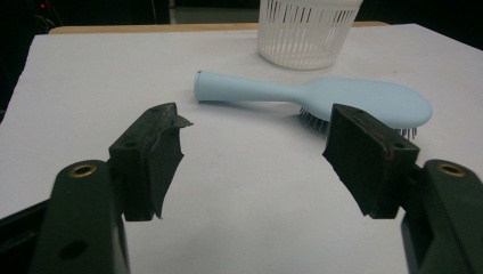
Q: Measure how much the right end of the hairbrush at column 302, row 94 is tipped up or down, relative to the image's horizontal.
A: down by 4°
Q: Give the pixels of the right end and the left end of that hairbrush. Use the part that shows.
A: column 434, row 102 and column 194, row 87
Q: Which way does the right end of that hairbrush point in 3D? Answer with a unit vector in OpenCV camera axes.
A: (0.99, 0.09, -0.14)
